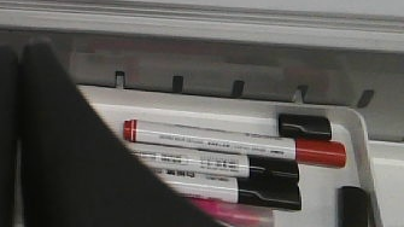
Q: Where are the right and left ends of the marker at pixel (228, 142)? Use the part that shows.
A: (345, 156) and (123, 129)
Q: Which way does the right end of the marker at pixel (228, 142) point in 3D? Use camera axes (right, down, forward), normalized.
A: x=0.99, y=0.06, z=0.08
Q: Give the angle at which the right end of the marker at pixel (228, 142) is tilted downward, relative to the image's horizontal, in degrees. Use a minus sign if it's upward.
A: 7
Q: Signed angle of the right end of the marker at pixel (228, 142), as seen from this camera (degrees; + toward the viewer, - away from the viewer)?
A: -7
